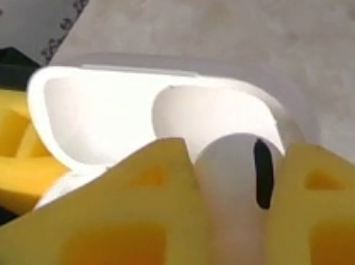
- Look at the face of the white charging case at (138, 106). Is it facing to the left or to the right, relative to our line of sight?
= left
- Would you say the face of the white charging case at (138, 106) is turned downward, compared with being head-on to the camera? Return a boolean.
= true
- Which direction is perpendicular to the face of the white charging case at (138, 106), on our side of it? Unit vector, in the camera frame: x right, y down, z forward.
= x=-0.59, y=0.49, z=-0.64
